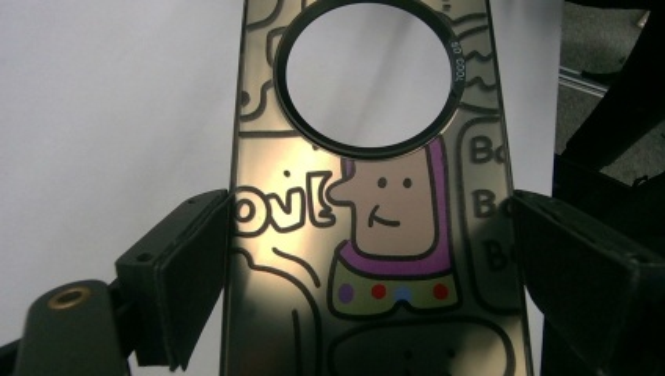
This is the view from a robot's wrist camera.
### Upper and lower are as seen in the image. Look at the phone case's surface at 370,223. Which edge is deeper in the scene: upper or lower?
The upper edge.

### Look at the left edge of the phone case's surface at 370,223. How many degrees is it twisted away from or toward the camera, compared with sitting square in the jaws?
Away from the camera by 1 degree.

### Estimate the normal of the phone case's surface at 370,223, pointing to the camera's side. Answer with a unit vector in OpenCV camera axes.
(-0.02, -0.25, -0.97)

